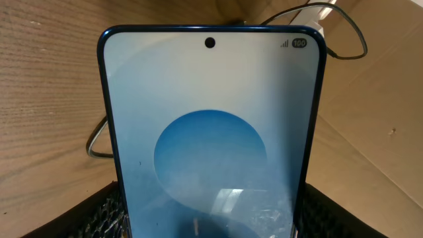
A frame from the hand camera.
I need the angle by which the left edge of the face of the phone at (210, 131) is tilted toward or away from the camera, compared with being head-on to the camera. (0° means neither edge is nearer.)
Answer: 2° away from the camera
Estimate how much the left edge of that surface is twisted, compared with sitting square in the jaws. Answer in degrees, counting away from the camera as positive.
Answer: 1
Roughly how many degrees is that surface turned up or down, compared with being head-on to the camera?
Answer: 21° down
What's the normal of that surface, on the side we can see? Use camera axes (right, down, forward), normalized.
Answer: [-0.03, 0.30, -0.95]
